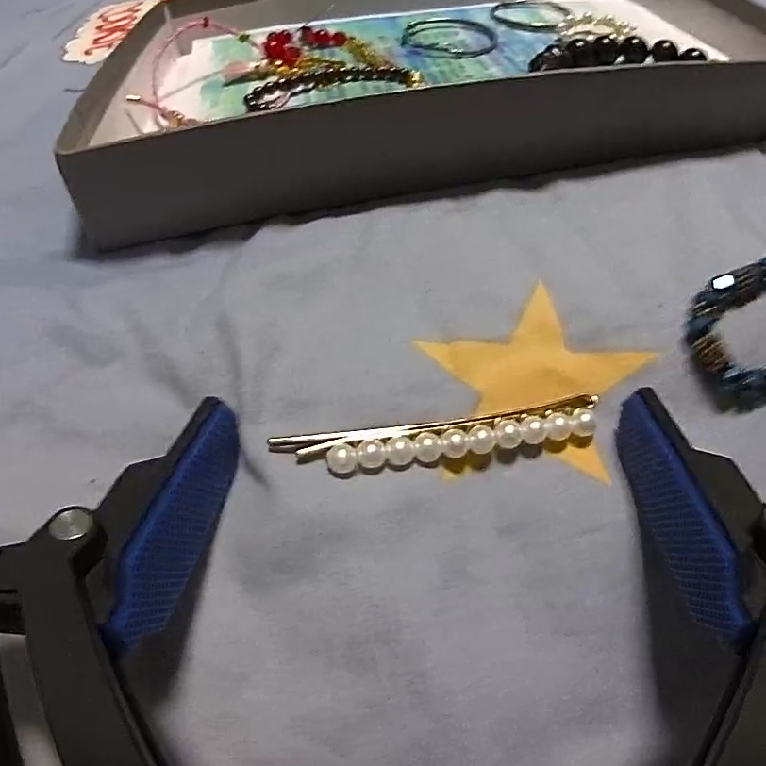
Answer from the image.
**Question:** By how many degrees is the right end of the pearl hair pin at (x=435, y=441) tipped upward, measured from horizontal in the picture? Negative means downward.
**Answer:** 7

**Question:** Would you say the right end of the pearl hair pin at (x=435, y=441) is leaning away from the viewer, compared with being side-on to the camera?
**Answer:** yes

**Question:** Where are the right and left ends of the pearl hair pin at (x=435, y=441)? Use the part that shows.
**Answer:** (x=599, y=415) and (x=269, y=457)

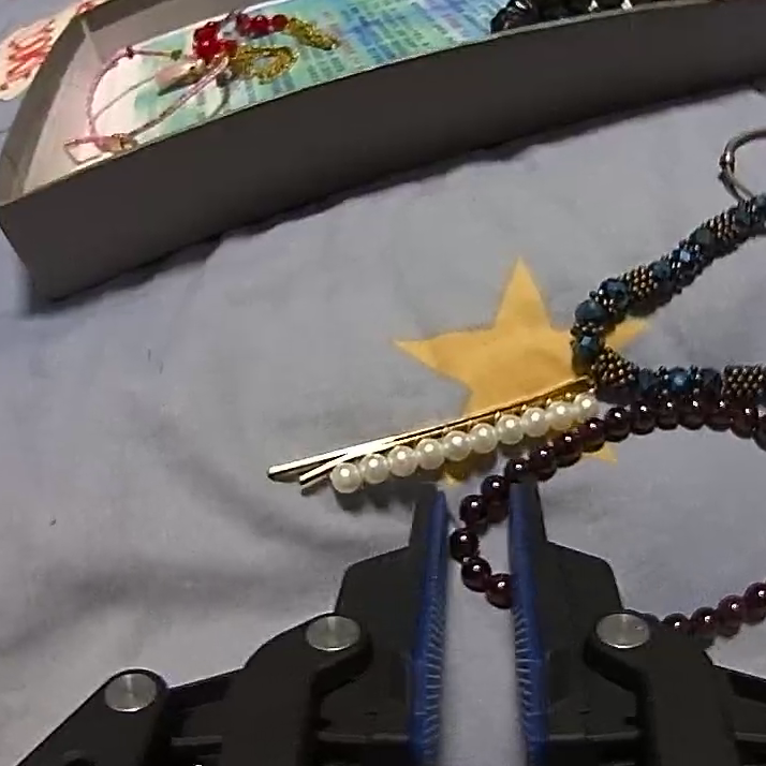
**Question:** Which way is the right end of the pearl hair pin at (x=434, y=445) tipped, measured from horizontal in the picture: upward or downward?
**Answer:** upward

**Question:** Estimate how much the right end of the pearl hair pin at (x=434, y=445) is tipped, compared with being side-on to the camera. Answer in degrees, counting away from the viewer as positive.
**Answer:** 9

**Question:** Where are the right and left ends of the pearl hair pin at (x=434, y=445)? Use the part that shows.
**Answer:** (x=596, y=401) and (x=271, y=486)

